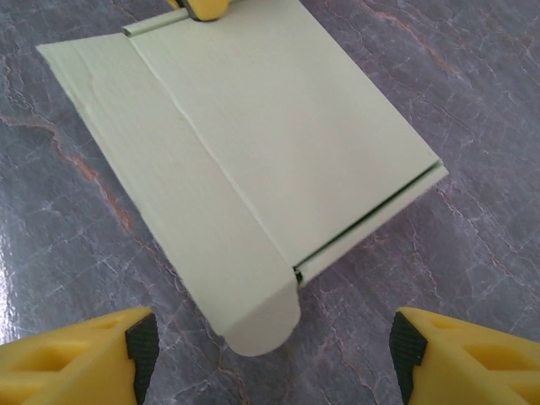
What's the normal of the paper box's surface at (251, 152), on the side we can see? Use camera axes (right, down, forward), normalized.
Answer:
x=0.21, y=-0.39, z=-0.90
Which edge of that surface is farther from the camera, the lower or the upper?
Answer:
the upper edge
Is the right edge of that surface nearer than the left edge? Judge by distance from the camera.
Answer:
no
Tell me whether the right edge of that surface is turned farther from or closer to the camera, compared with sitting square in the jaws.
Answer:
farther from the camera
